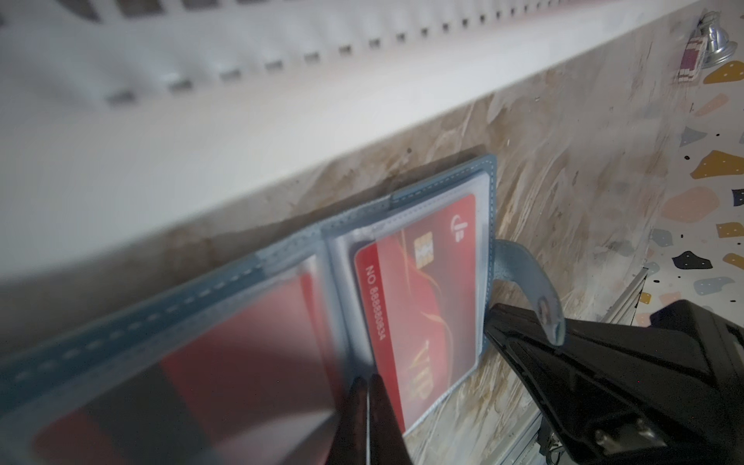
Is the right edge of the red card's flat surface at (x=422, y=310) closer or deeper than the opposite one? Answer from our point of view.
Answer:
Deeper.
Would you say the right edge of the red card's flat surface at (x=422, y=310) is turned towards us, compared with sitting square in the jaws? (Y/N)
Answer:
N
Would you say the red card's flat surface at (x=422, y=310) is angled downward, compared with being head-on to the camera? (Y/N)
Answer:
Y
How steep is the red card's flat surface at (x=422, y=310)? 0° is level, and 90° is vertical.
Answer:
2 degrees.
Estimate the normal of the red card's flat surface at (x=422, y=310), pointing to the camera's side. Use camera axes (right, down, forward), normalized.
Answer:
x=0.56, y=0.23, z=-0.79
